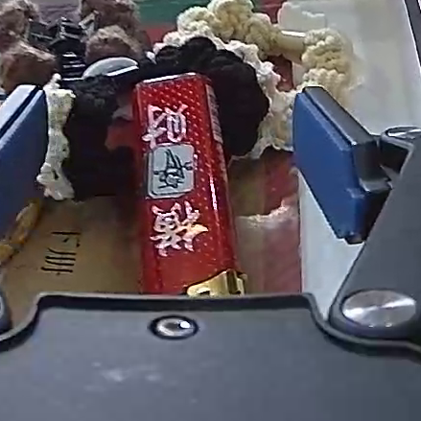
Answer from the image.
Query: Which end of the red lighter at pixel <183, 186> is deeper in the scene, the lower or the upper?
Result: upper
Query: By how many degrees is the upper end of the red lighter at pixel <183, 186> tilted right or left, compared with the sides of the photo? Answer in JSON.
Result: {"direction": "left", "degrees": 3}
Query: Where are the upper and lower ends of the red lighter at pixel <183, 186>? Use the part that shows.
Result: <178, 75> and <189, 297>
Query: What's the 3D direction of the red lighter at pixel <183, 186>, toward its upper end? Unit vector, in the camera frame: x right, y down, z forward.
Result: x=-0.06, y=-0.89, z=0.45
